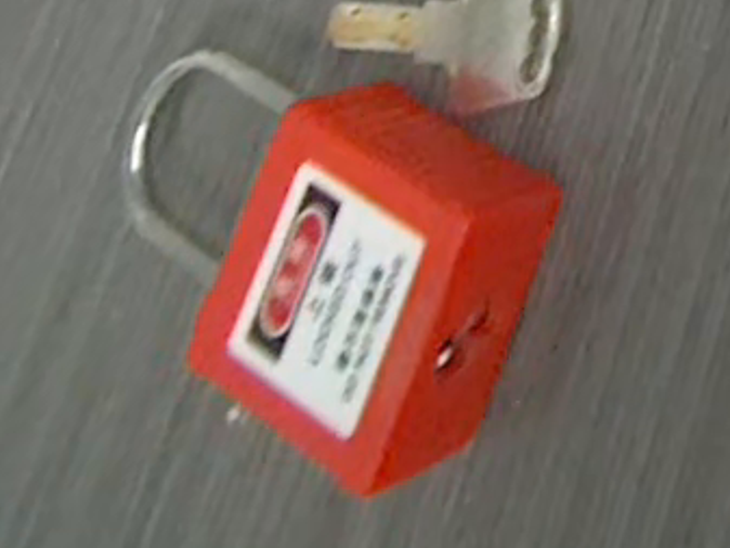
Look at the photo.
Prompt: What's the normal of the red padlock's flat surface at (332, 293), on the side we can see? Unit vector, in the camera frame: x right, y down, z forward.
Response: x=-0.74, y=0.12, z=-0.66

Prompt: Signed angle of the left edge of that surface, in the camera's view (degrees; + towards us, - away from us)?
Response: -49

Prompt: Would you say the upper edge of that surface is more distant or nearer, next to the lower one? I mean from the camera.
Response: Nearer.

